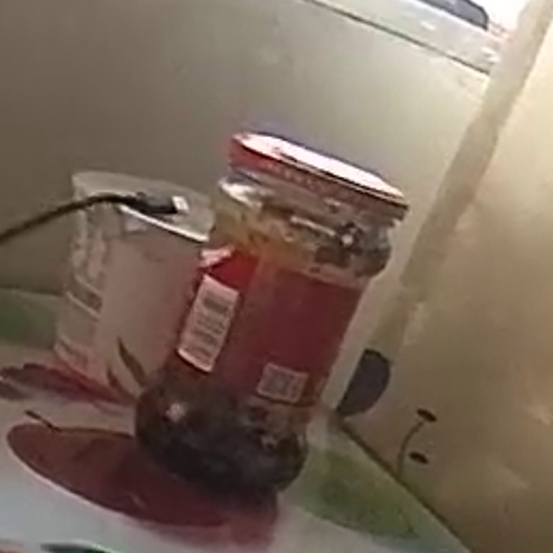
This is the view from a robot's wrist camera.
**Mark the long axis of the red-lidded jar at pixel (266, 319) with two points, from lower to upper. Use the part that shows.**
(206, 488) and (325, 152)

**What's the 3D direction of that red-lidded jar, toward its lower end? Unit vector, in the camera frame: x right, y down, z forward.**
x=-0.33, y=0.93, z=0.17

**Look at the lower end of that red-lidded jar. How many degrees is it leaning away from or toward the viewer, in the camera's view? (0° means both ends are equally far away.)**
12° away

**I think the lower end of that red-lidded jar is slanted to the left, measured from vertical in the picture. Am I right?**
Yep

